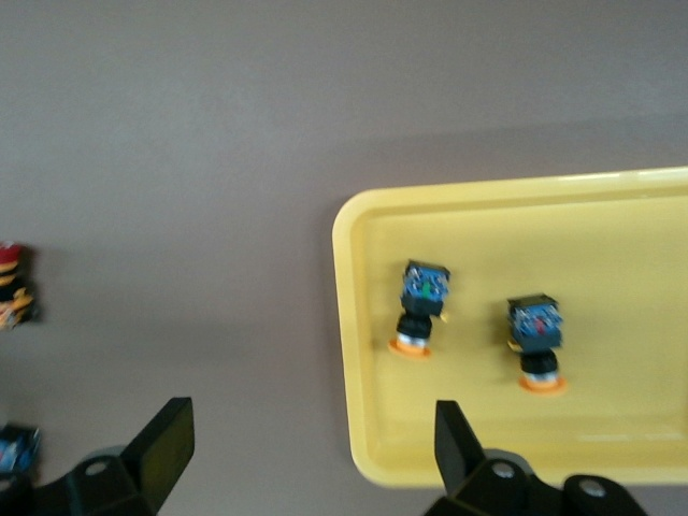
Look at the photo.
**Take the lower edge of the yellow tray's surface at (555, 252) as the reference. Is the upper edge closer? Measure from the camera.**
yes

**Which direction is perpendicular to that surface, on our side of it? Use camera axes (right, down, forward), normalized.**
x=-0.09, y=0.19, z=-0.98

